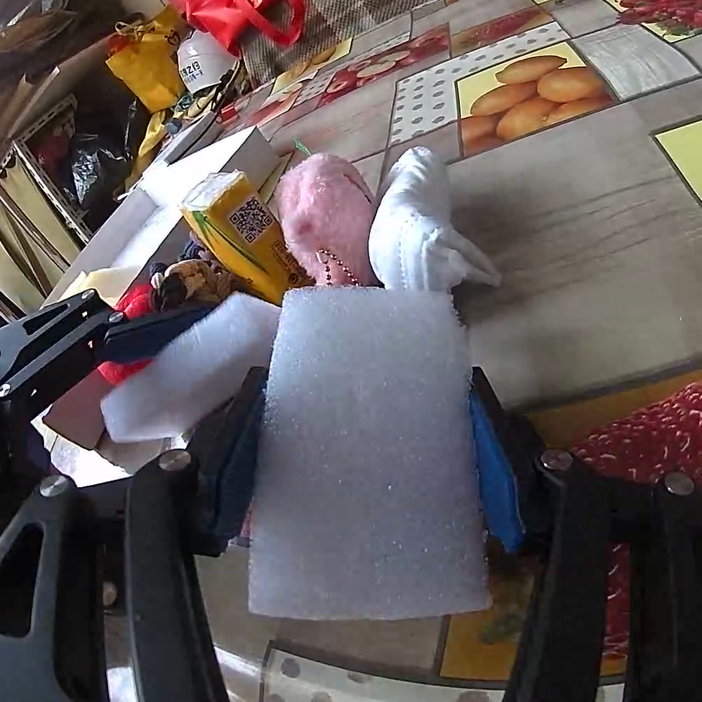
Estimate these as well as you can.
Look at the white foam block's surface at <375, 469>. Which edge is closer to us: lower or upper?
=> Lower.
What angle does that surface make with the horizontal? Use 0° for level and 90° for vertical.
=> 32°.
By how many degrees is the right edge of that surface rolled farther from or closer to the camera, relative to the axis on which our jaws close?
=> 0°.
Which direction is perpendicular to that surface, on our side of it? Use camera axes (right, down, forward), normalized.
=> (-0.02, -0.47, -0.88)
